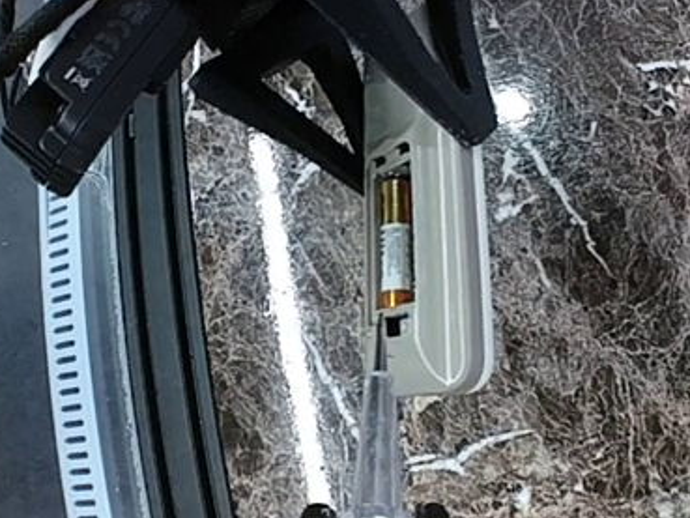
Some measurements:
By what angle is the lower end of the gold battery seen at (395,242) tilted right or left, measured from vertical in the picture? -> 2° right.
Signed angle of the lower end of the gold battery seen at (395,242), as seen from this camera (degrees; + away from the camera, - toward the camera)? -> -19
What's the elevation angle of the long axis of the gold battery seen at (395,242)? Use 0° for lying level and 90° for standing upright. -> 6°.
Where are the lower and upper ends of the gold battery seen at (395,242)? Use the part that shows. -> (397,309) and (394,176)
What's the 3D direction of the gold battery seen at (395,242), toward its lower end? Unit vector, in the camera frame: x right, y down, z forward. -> x=0.00, y=0.95, z=-0.30
